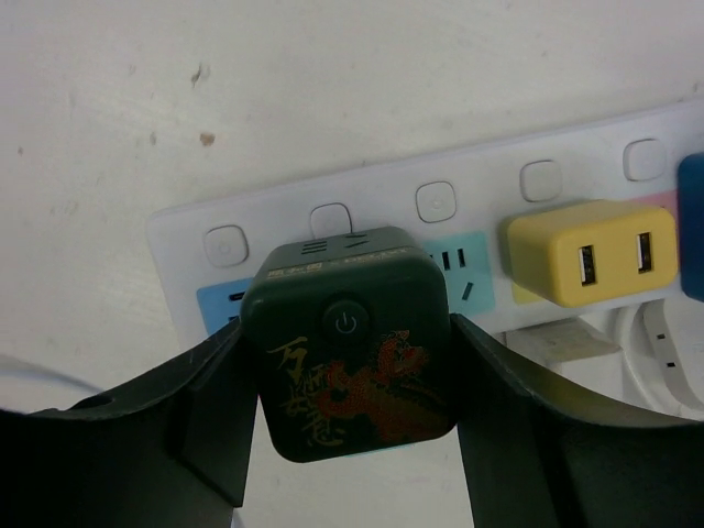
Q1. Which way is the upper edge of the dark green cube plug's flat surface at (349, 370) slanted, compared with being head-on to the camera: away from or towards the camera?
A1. towards

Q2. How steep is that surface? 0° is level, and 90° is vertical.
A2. 1°

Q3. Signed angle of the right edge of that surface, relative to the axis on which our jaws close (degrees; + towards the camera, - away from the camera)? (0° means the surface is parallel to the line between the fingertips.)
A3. -3

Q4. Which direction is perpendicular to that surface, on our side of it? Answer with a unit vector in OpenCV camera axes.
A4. (0.02, 0.20, -0.98)

